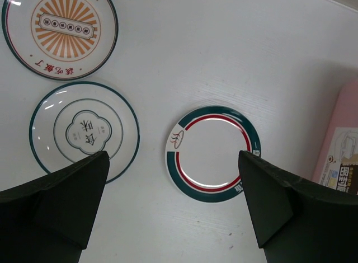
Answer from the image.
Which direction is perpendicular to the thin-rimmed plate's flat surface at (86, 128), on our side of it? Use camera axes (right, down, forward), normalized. [0.11, 0.09, -0.99]
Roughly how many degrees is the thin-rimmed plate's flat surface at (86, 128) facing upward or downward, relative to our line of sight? 4° downward
